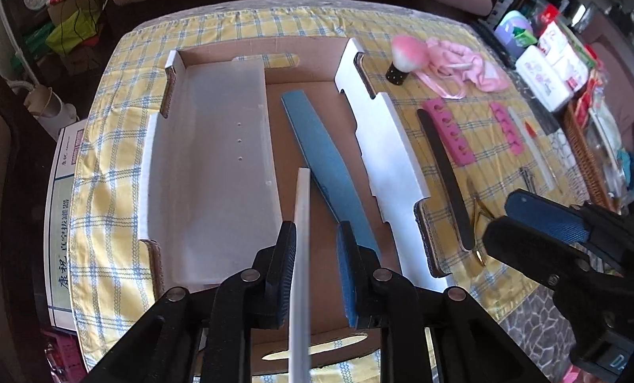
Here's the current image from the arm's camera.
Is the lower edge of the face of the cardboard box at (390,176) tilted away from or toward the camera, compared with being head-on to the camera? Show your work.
Normal (right, down, forward): (-0.95, 0.12, -0.28)
Result: away

